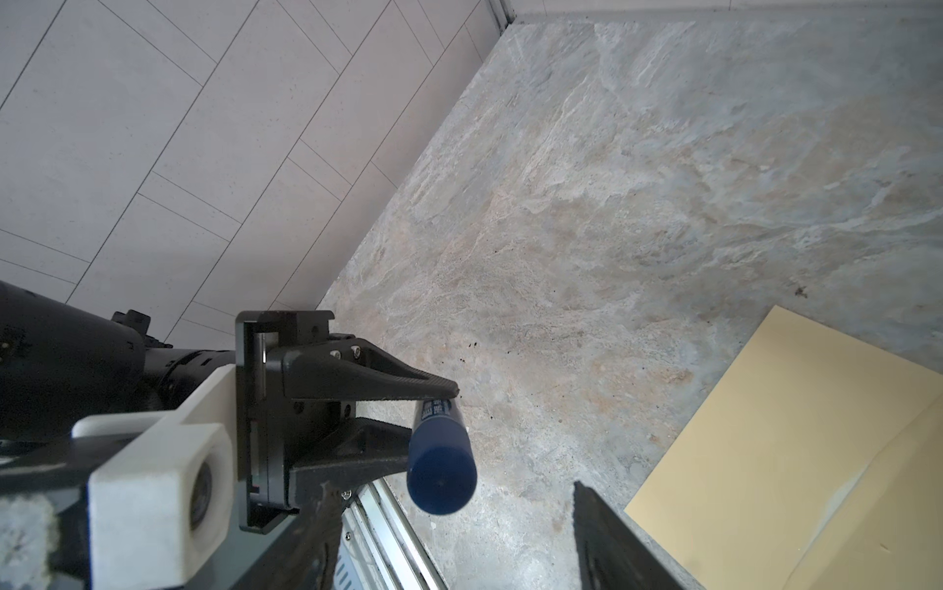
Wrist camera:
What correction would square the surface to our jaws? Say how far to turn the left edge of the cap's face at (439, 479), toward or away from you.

Turn it away from me by 8 degrees.

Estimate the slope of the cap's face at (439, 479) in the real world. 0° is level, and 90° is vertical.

47 degrees.

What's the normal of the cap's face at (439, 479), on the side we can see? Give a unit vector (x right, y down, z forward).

(0.20, 0.00, -0.98)

